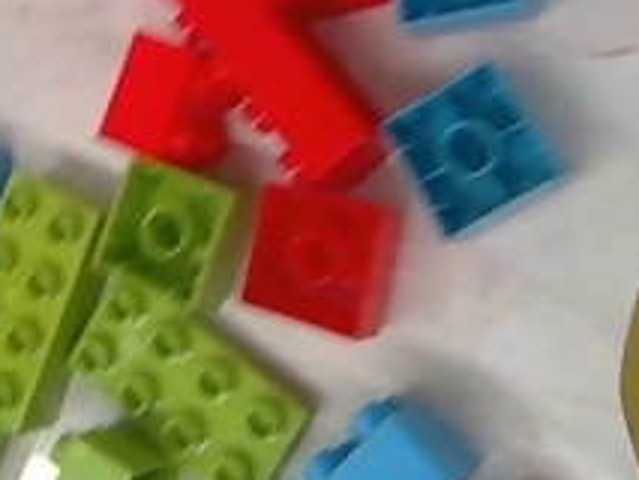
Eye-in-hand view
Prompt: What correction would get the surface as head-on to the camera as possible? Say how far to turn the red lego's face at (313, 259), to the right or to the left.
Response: turn it right by 17°

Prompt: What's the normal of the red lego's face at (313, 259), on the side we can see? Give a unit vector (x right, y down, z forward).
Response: [-0.28, 0.08, -0.96]

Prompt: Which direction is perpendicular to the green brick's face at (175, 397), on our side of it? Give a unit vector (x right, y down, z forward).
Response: [-0.32, 0.03, -0.95]

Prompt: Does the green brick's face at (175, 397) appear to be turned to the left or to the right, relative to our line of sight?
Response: left

